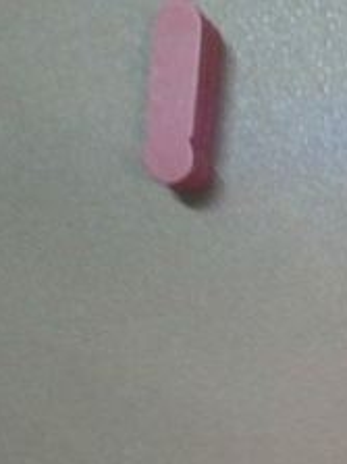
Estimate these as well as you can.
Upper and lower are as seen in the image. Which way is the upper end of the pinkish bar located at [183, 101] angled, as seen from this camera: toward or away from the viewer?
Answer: Away.
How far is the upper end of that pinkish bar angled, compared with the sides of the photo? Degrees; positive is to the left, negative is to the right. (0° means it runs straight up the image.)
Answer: -5
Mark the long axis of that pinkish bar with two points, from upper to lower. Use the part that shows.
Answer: [191, 2] and [176, 193]
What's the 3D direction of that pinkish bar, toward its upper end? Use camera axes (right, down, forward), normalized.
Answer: (0.13, -0.99, 0.08)
